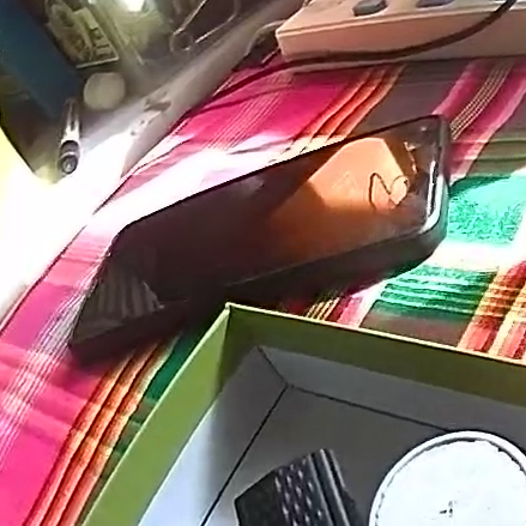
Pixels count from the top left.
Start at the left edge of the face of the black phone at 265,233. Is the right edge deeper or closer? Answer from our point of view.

Closer.

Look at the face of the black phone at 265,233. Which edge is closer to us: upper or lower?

The lower edge.

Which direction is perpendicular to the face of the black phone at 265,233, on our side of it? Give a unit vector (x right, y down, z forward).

(-0.49, -0.70, -0.52)

